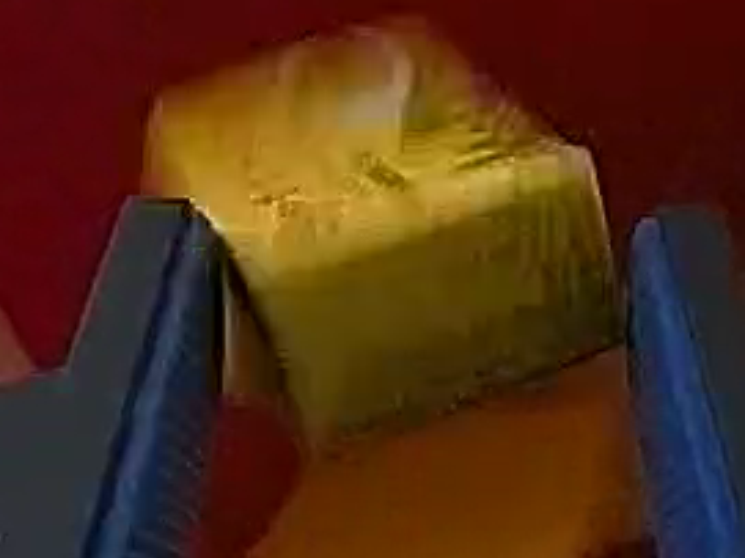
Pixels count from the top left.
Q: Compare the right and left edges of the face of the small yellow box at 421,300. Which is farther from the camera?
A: the right edge
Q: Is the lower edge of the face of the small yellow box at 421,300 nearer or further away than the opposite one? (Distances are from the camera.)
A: further away
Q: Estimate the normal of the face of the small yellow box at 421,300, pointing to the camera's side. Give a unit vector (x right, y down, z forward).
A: (0.23, 0.40, -0.89)
